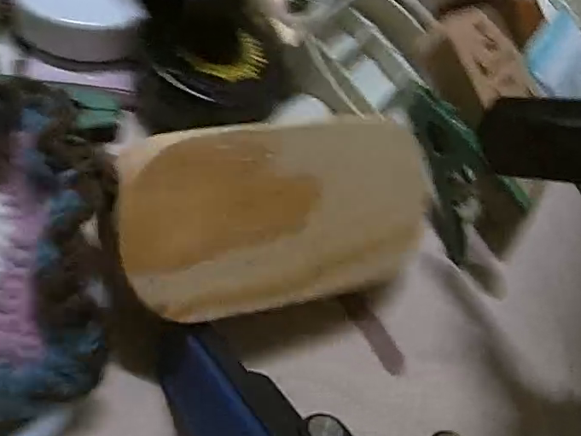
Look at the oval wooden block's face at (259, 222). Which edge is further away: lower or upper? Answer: Lower
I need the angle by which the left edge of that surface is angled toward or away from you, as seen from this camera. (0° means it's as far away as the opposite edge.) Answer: 27 degrees toward
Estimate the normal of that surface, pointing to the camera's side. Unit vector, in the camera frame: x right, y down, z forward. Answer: [0.50, 0.13, -0.85]
